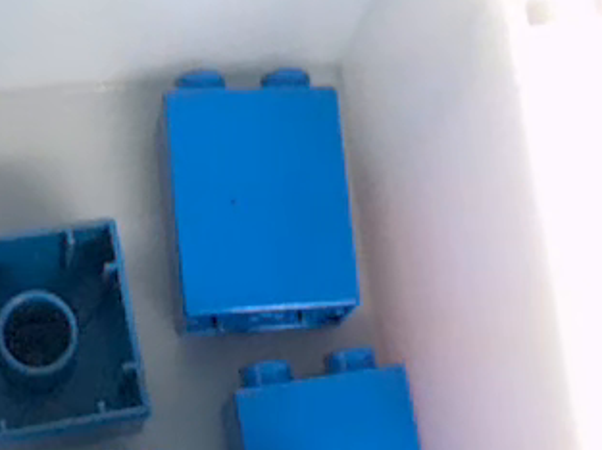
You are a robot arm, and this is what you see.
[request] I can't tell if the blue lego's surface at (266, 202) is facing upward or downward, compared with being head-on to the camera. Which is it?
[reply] up
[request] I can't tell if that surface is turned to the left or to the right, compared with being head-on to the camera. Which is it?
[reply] right
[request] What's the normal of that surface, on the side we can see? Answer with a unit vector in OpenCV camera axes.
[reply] x=0.19, y=-0.25, z=-0.95
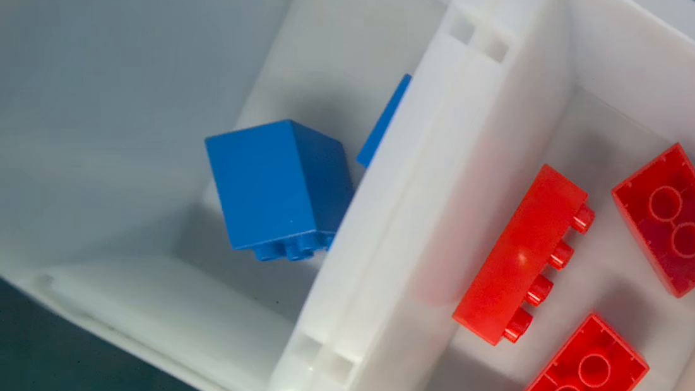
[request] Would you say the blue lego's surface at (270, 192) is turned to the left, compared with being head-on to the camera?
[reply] yes
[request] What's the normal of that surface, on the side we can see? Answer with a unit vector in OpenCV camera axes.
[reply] x=-0.52, y=-0.14, z=-0.84
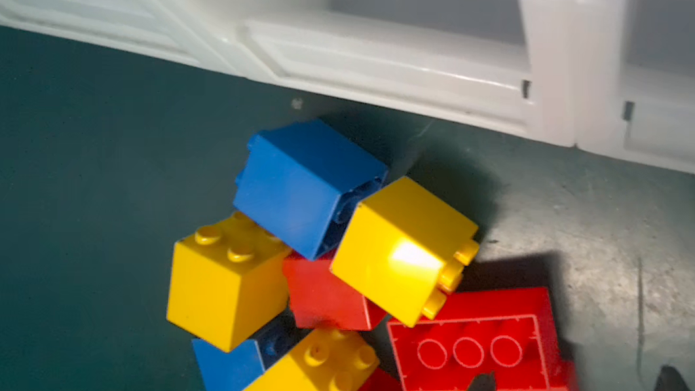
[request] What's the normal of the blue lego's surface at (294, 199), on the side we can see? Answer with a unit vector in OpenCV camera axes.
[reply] x=-0.59, y=0.29, z=-0.76
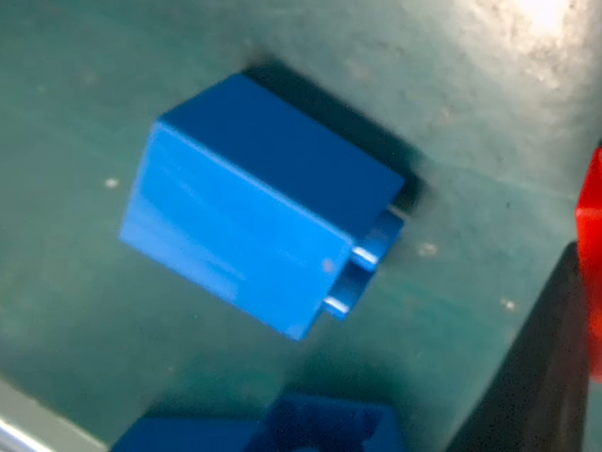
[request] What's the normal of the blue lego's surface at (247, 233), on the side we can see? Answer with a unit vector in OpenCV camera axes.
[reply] x=-0.57, y=0.59, z=-0.57
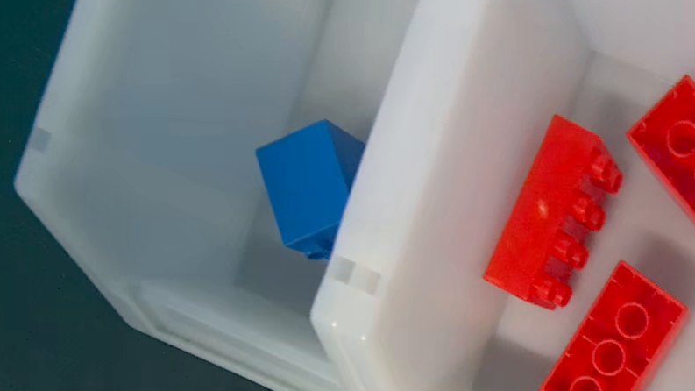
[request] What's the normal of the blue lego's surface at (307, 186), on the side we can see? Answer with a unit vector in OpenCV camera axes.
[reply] x=-0.59, y=-0.27, z=-0.76
